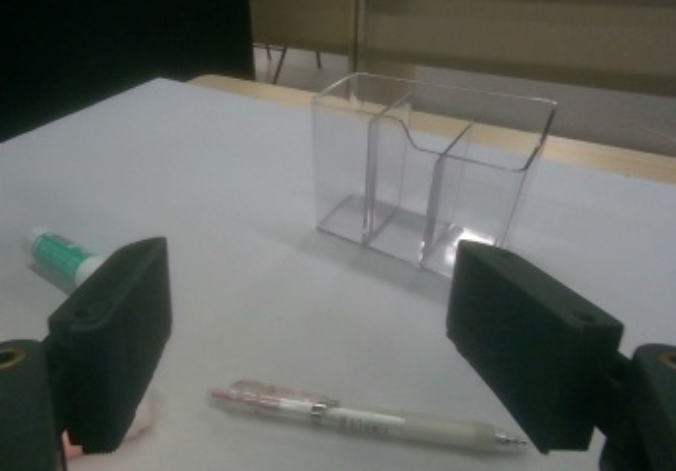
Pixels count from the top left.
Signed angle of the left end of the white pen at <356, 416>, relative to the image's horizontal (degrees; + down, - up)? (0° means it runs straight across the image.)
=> -10
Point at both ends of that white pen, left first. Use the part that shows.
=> <209, 389> and <529, 448>
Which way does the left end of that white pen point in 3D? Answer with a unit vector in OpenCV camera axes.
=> (-0.99, -0.07, 0.12)
